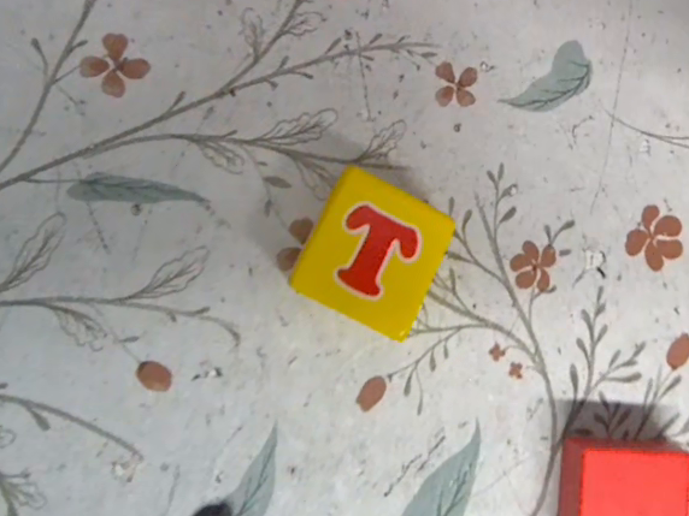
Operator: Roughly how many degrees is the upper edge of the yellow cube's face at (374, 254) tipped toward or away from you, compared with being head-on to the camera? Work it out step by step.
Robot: Normal (right, down, forward): [0.06, 0.00, -1.00]
Result: 0 degrees
